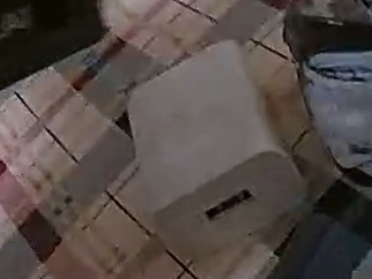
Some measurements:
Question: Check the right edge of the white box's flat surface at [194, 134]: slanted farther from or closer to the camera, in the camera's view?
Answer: Closer

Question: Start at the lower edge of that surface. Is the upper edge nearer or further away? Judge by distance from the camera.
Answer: Further away

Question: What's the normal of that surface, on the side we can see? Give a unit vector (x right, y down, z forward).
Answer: (-0.51, -0.59, -0.63)

